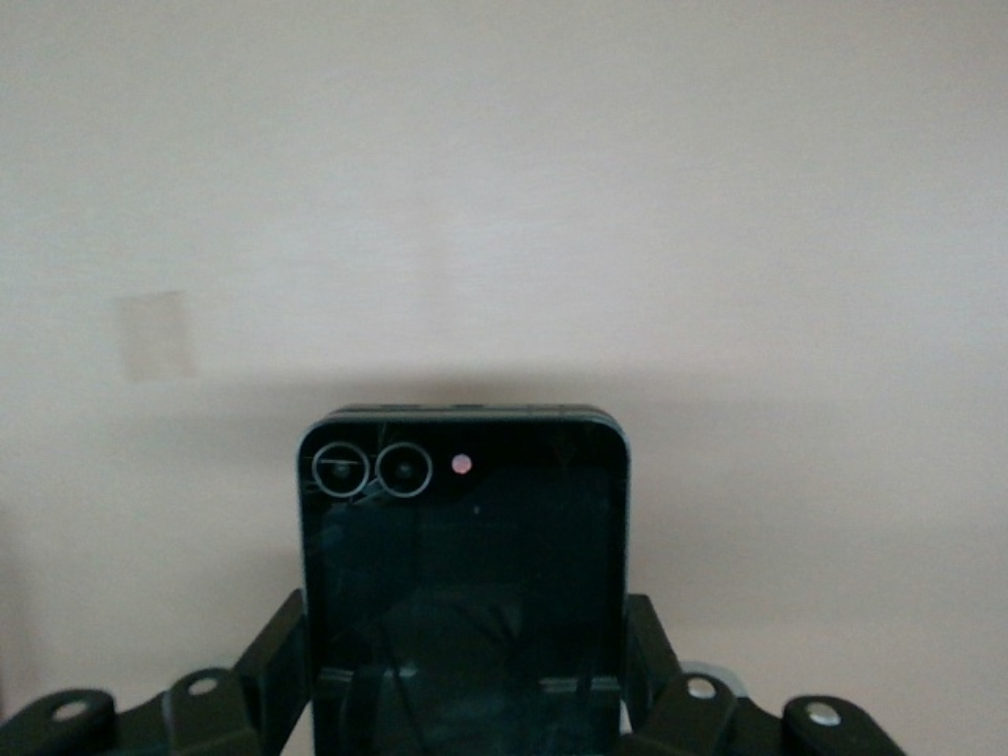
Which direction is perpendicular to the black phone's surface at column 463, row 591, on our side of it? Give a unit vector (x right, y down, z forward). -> x=0.03, y=0.08, z=-1.00
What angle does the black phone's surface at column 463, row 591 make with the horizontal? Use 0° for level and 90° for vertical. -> 2 degrees
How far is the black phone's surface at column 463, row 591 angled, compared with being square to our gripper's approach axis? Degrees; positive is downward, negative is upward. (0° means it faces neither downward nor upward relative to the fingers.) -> 0
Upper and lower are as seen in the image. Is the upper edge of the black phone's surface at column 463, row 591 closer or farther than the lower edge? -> closer
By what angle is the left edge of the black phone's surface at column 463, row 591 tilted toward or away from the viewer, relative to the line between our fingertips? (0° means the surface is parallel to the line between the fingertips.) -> toward the viewer by 2 degrees
